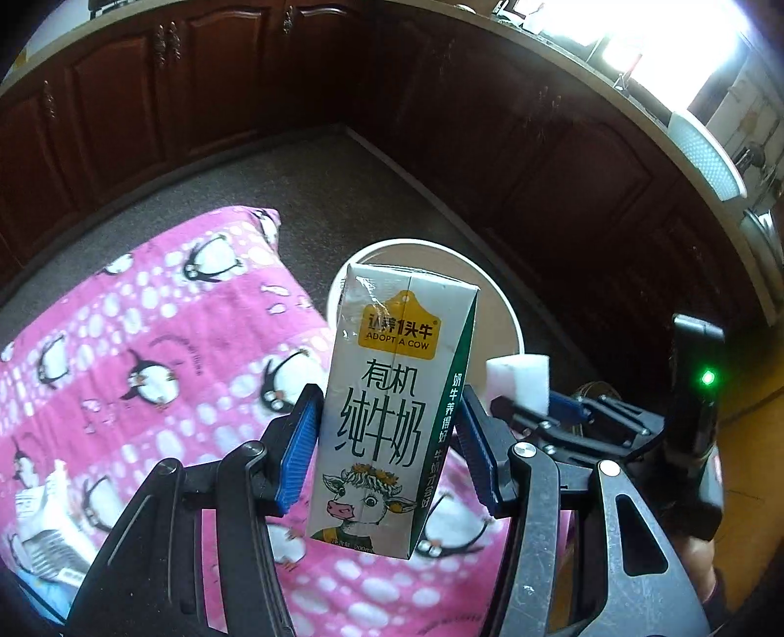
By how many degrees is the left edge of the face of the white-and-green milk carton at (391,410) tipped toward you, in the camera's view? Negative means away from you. -6
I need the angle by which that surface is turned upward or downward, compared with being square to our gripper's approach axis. 17 deg up
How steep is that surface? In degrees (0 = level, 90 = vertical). 34 deg
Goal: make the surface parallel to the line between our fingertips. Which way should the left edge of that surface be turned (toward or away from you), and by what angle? Turn it 7 deg toward me
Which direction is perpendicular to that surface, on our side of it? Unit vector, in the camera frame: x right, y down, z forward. (-0.10, -0.03, -0.99)
